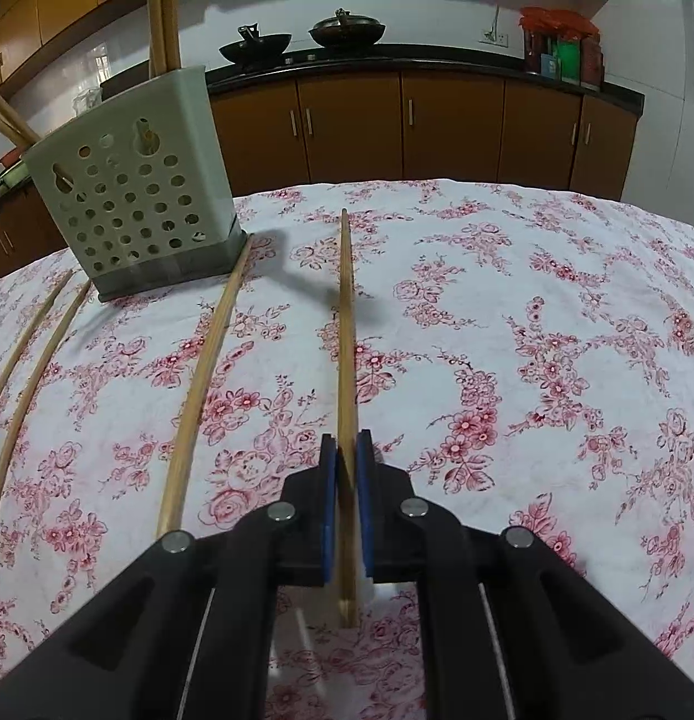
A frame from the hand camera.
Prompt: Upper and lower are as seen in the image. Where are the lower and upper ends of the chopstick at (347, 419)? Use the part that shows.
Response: (348, 627) and (345, 209)

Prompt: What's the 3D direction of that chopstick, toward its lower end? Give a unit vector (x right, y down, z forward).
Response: (0.00, 0.76, -0.65)

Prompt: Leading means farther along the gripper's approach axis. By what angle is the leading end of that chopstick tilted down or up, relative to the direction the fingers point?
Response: 35 deg up

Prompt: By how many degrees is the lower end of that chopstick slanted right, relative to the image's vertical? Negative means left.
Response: 0

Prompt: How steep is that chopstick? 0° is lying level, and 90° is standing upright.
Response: 0 deg

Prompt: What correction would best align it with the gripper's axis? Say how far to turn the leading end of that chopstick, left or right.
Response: 0 deg

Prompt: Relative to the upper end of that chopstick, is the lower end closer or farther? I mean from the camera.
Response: Closer

